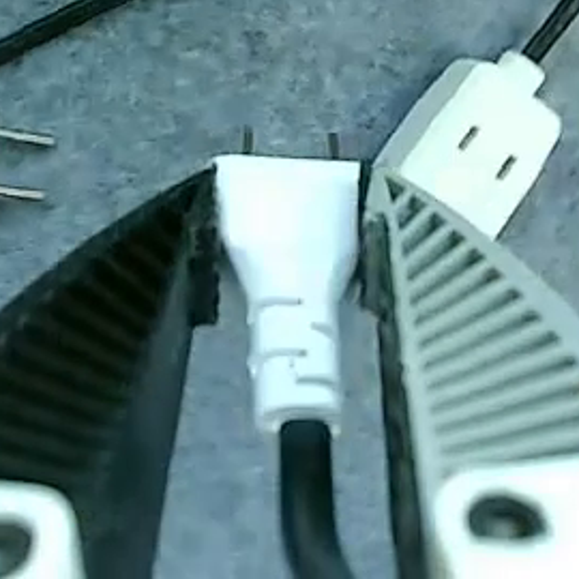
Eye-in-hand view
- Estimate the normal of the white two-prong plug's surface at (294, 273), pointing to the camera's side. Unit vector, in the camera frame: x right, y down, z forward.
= x=0.01, y=-0.55, z=-0.83
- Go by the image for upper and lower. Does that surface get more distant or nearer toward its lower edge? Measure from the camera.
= nearer
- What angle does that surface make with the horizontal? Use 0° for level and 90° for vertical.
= 48 degrees
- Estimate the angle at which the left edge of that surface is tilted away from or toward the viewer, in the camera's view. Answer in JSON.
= {"direction": "toward", "degrees": 1}
